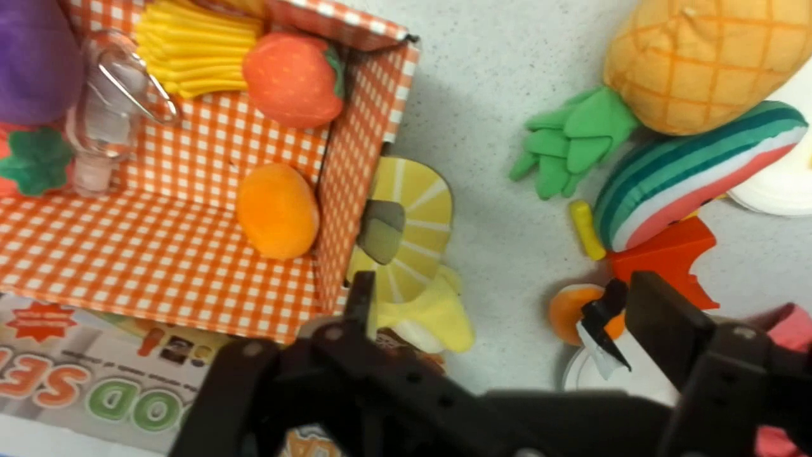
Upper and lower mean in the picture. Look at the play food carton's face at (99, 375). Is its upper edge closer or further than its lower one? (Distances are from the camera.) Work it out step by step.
Normal (right, down, forward): x=0.52, y=-0.75, z=-0.42
Result: further
